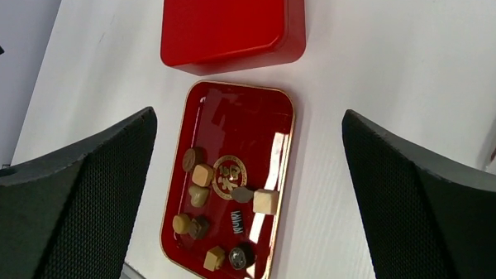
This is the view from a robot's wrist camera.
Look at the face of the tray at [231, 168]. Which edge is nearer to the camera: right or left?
Right

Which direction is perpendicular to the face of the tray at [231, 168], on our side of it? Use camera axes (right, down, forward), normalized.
(-0.52, -0.05, -0.85)

